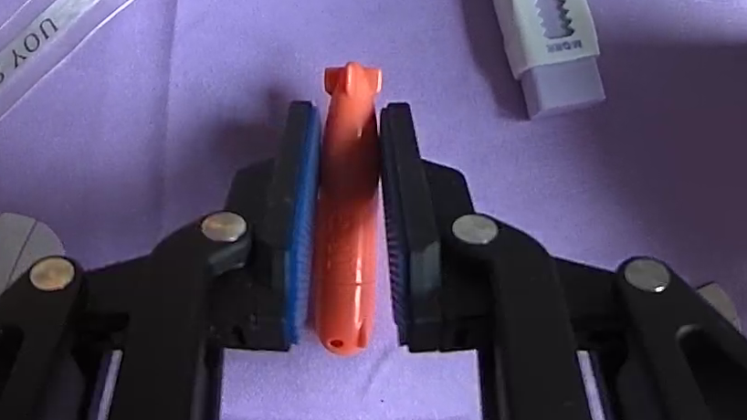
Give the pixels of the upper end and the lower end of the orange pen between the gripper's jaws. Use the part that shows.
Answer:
(353, 63) and (342, 354)
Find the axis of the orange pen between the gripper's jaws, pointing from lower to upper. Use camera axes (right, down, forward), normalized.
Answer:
(0.03, -1.00, -0.03)
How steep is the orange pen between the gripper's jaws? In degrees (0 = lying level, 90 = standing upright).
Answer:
7 degrees
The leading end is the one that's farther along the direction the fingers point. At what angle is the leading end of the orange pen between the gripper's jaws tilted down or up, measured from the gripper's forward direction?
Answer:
Up by 53 degrees
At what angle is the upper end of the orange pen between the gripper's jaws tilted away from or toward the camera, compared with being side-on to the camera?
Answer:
Toward by 2 degrees
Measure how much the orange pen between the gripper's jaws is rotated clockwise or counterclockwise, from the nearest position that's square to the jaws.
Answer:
Clockwise by 3 degrees
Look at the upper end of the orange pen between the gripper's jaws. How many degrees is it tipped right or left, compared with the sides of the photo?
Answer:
Right by 2 degrees
